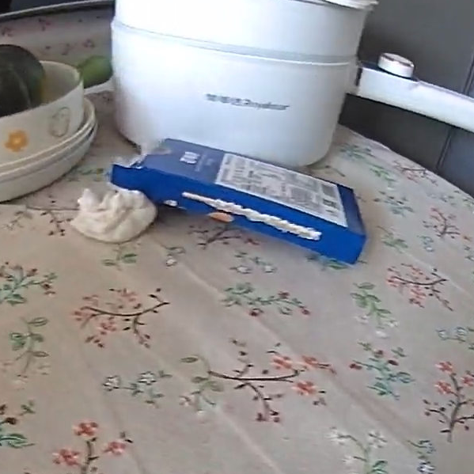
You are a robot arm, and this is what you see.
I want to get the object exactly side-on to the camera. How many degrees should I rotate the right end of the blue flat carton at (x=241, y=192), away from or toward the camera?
Turn it 3 degrees toward the camera
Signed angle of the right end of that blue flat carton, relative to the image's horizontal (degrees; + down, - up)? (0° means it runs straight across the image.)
16
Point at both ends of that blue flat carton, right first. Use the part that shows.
(x=370, y=235) and (x=110, y=159)
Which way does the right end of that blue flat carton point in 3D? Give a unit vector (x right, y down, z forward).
x=0.96, y=0.28, z=0.06
